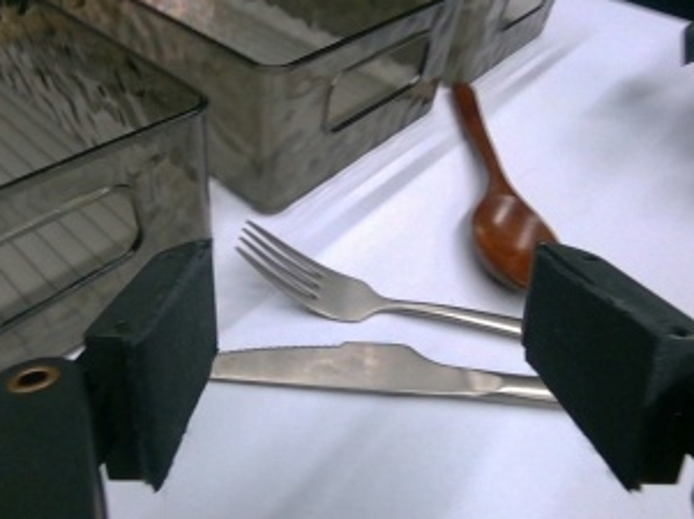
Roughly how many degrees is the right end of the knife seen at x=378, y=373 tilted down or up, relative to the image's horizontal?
Down by 5°.

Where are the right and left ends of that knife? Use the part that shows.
x=556, y=389 and x=213, y=358

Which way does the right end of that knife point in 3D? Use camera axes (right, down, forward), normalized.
(0.99, 0.09, 0.04)

